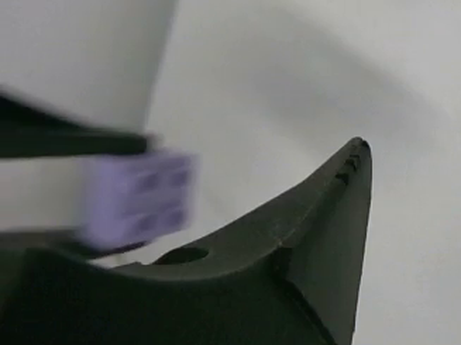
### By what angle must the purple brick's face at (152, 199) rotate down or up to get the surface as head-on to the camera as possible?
turn it up by 19 degrees

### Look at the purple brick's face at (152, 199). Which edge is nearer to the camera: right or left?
left

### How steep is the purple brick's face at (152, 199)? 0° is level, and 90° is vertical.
90 degrees

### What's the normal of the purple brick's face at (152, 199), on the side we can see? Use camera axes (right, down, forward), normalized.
[0.50, 0.26, -0.83]

